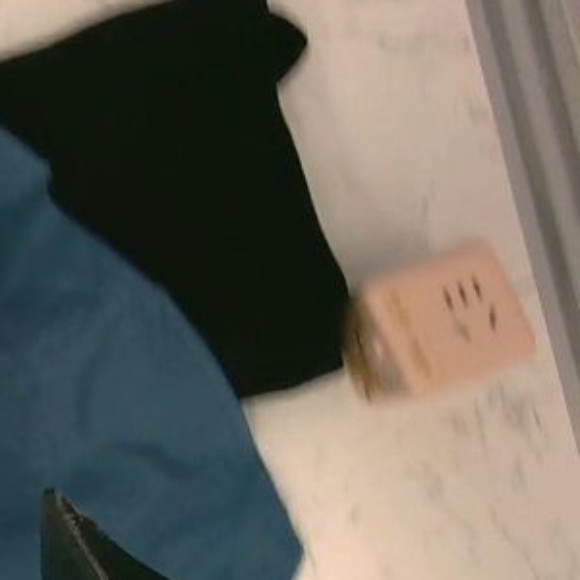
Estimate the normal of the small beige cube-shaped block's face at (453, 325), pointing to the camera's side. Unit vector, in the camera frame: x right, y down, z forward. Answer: (0.28, -0.20, -0.94)
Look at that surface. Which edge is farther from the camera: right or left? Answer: the right edge
